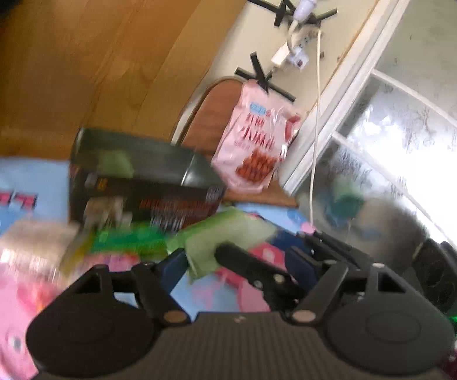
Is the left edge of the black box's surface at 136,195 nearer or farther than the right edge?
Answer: Nearer
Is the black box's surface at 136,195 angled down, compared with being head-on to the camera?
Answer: Yes
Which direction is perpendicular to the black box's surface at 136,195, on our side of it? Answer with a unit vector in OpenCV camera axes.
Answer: x=0.53, y=0.55, z=-0.64
